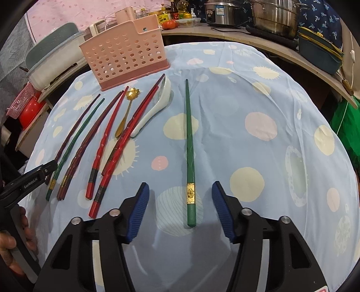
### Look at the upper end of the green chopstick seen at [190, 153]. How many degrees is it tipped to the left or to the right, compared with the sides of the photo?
2 degrees left

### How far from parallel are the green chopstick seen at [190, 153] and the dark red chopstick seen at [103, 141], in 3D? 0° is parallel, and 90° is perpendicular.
2 degrees

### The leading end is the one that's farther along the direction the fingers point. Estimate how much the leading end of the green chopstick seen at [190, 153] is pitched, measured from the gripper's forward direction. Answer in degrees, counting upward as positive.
40

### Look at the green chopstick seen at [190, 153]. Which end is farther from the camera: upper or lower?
upper

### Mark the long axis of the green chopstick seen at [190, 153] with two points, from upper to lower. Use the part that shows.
[186, 79] and [191, 227]

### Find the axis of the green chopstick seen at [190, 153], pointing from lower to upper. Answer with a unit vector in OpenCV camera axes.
[0.02, -0.80, 0.60]

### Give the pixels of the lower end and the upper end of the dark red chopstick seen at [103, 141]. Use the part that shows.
[88, 199] and [128, 86]

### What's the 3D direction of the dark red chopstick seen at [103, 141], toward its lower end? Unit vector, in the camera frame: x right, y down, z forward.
[0.02, 0.80, -0.59]

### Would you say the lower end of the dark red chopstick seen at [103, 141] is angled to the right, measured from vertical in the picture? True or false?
false

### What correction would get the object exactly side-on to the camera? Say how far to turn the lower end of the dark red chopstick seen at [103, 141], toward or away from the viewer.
turn it 40 degrees away from the viewer

